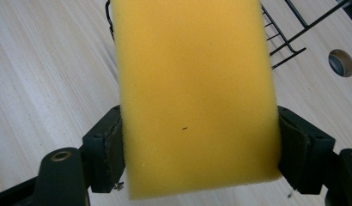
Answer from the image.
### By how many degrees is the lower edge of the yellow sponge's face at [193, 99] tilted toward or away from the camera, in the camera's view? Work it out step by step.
Normal (right, down, forward): [0.01, -0.05, -1.00]
Result: 4 deg toward

